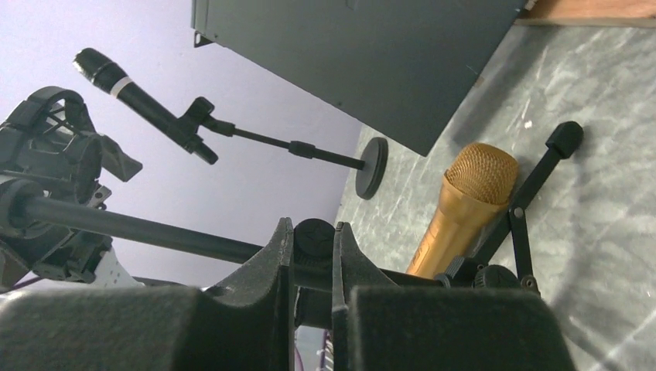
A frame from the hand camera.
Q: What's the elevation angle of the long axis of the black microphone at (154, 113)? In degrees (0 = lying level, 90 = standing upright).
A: 65 degrees.
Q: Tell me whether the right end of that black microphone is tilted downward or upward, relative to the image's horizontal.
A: Downward.
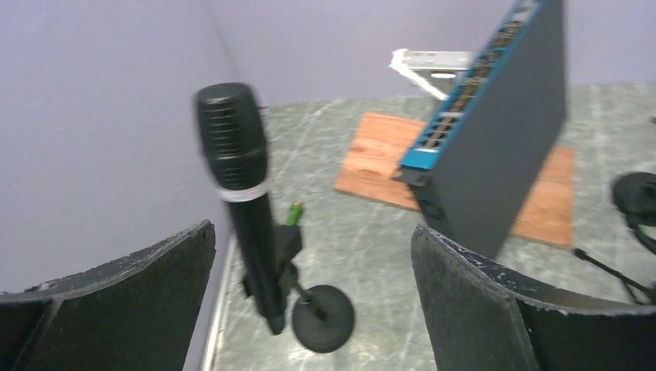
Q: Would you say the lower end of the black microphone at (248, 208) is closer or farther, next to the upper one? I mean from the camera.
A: Farther.
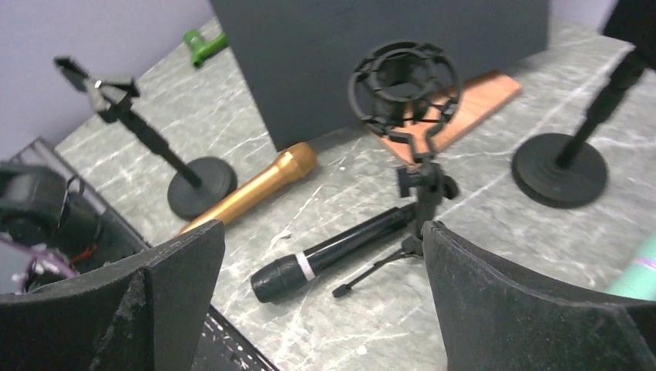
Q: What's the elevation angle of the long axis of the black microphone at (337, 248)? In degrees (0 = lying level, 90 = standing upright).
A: 3 degrees.
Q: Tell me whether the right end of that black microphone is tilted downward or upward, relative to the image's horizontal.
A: Upward.
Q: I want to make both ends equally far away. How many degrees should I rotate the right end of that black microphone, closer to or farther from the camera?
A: Turn it closer to the camera by 4 degrees.
